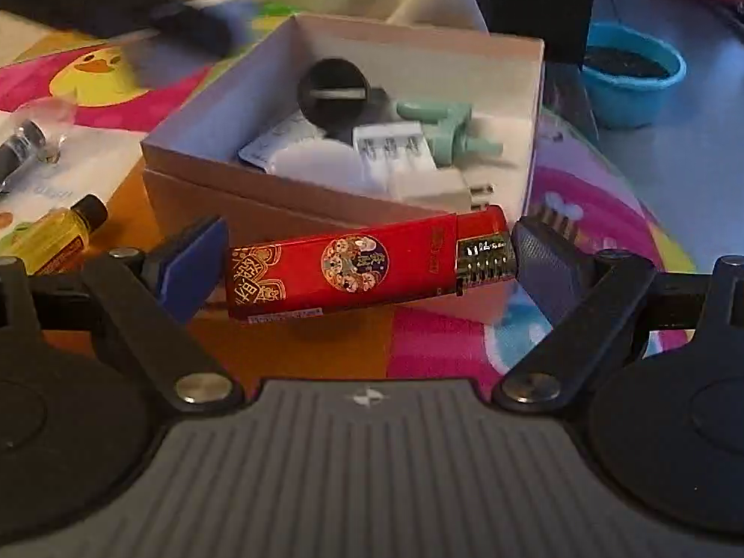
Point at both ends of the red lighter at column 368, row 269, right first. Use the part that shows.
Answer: column 511, row 238 and column 225, row 291
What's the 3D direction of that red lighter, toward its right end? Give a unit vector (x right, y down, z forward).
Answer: x=0.98, y=-0.19, z=-0.01
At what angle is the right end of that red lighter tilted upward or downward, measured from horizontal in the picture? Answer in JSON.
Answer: {"direction": "up", "degrees": 10}
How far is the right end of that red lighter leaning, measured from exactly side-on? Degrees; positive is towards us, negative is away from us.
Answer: 1
